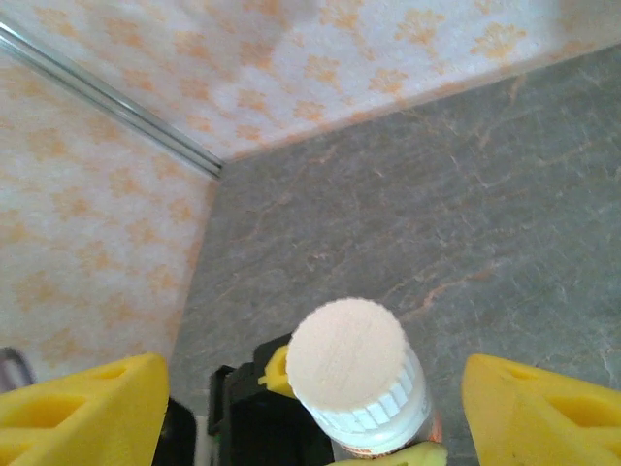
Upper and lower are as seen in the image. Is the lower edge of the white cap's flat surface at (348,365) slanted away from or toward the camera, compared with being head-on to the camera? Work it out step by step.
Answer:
Normal (right, down, forward): (-0.34, -0.66, -0.67)
Result: Toward.
